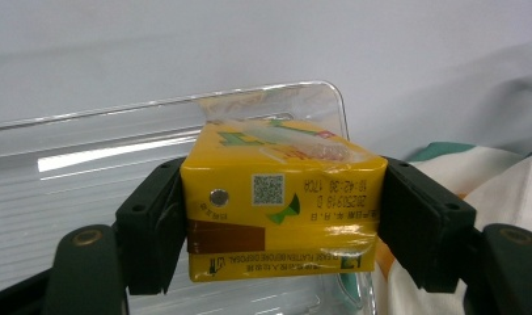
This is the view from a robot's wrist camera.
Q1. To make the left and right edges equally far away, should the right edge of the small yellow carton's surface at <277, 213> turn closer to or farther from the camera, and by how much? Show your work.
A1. Normal (right, down, forward): (0.09, 0.24, -0.97)
Result: Turn it closer to the camera by 8°

